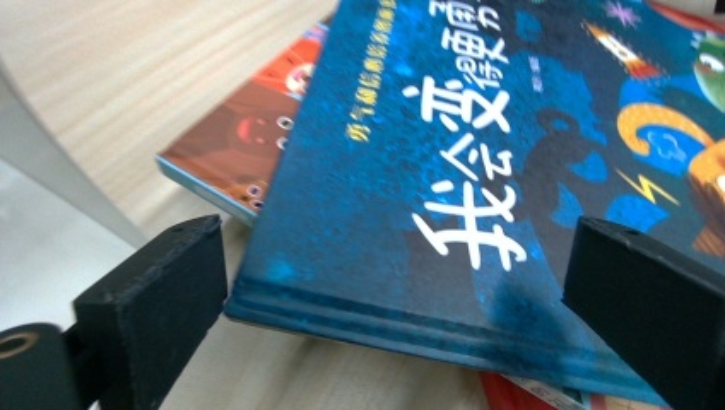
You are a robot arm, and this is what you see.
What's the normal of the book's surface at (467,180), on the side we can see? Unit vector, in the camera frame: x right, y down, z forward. x=0.14, y=-0.53, z=-0.84
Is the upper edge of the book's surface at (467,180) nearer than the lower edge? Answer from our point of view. nope
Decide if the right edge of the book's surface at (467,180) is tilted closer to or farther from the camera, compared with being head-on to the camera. farther from the camera
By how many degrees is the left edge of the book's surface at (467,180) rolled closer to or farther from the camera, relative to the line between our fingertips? closer to the camera by 8°
